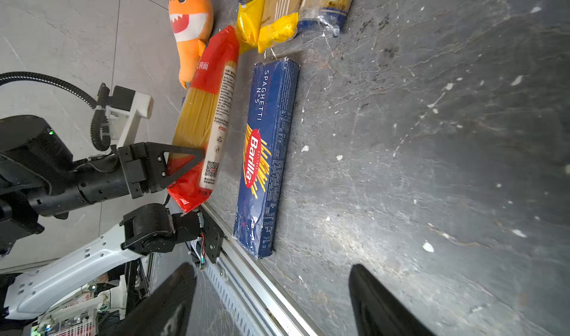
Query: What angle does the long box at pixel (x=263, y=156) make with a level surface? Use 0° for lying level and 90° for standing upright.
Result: 0 degrees
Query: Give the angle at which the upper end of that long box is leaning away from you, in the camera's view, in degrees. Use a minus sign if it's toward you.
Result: -4
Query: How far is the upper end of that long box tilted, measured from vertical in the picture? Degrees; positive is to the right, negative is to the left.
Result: 7
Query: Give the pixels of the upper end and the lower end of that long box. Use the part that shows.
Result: (x=275, y=55) and (x=250, y=257)
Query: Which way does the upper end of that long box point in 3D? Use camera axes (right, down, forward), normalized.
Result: x=0.13, y=-0.99, z=-0.10
